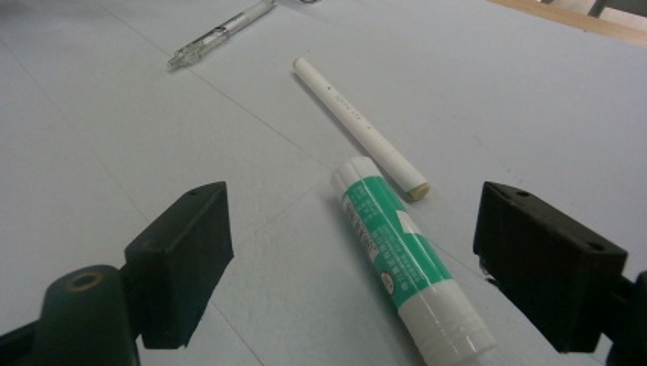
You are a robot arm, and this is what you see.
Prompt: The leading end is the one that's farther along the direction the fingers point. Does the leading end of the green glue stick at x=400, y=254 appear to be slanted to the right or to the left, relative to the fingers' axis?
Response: Left

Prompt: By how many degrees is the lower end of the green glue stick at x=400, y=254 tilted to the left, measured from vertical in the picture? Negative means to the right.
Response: -31

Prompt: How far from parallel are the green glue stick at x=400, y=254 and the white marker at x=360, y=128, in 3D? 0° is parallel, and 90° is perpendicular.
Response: 8°

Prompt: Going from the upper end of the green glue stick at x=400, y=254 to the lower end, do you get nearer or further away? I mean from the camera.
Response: Nearer

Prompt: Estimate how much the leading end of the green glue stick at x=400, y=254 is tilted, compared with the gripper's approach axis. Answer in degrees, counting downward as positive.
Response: -34

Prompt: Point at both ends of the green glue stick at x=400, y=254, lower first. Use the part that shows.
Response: x=464, y=363 and x=346, y=163

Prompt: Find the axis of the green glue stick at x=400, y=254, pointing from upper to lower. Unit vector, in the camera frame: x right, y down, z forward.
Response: [0.38, 0.73, -0.57]

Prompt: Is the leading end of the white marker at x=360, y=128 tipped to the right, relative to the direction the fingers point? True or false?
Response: False

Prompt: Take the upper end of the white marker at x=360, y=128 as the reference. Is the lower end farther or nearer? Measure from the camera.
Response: Nearer

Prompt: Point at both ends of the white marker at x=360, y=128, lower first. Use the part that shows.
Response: x=425, y=194 and x=294, y=61

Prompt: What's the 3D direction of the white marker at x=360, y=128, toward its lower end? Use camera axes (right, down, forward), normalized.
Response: [0.50, 0.67, -0.55]

